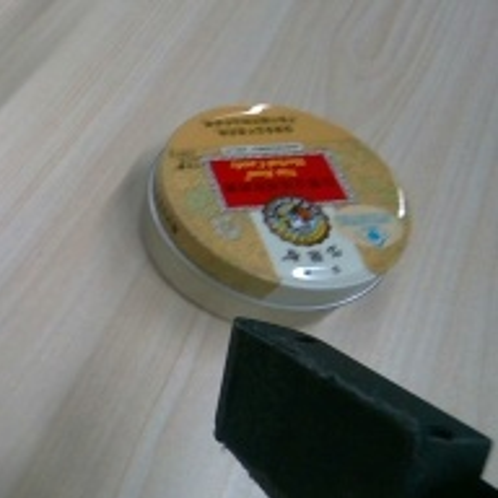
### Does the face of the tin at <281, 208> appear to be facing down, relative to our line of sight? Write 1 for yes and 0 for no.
0

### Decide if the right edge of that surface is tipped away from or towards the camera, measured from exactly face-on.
Away.

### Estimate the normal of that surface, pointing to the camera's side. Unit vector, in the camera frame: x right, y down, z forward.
[0.40, -0.57, -0.72]

